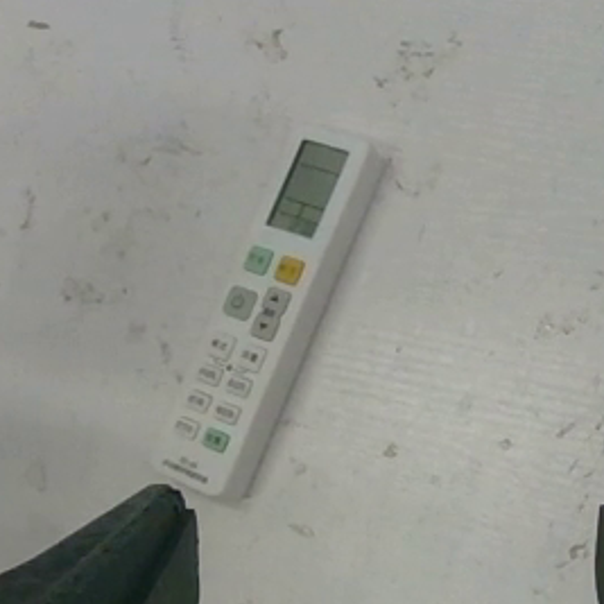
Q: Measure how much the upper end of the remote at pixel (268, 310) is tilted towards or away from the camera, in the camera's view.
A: 7 degrees away from the camera.
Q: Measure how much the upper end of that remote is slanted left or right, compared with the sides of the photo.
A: 24 degrees right.
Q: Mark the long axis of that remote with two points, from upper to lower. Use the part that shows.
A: (349, 133) and (189, 487)
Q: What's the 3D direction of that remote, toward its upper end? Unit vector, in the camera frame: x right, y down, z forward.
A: [0.41, -0.90, 0.14]
